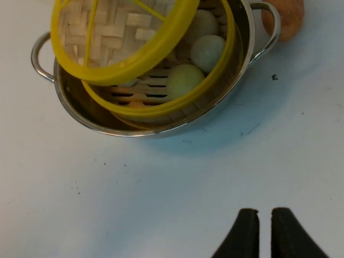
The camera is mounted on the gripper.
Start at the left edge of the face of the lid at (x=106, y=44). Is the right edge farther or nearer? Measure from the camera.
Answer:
Nearer.
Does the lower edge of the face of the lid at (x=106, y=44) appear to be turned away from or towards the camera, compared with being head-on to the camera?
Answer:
Towards the camera.
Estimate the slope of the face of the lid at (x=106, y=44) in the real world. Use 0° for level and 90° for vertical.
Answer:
12 degrees.
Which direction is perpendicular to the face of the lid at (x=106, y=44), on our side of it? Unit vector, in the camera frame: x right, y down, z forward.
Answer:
(-0.43, -0.22, -0.88)
